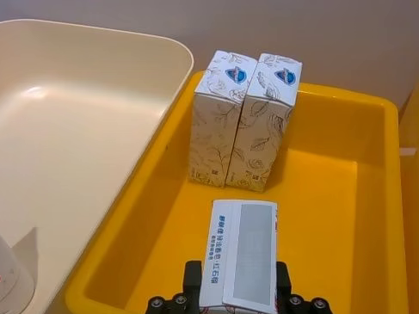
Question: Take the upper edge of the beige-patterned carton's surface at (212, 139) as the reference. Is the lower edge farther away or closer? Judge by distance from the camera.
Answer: farther away

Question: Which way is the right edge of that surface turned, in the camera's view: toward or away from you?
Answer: toward

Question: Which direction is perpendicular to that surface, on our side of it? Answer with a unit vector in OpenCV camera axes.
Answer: x=-0.23, y=0.69, z=-0.68

